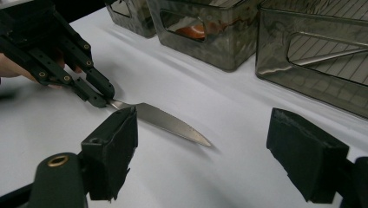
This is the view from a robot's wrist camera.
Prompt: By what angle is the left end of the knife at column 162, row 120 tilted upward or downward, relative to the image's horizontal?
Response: 24 degrees up

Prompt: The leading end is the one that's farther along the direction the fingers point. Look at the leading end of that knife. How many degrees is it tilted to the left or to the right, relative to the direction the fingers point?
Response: 54 degrees left

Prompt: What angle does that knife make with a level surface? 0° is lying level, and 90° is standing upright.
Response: 0 degrees

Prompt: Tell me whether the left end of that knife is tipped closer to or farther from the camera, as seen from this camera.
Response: Farther

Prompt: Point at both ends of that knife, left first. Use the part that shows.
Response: column 111, row 97 and column 212, row 142

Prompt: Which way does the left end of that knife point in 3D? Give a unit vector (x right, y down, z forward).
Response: x=-0.81, y=-0.29, z=0.52

